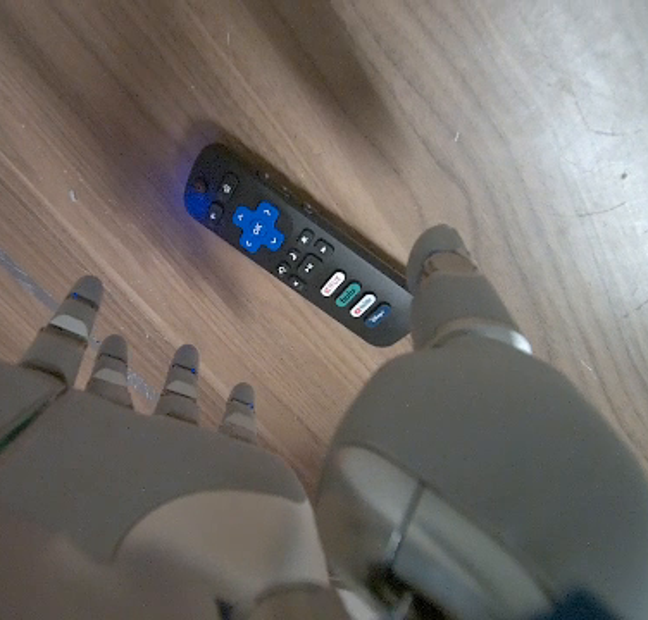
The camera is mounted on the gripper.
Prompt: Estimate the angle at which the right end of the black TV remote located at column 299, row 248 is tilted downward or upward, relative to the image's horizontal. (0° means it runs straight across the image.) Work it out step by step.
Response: Ends: right column 407, row 333; left column 193, row 164
Result: 38 degrees down

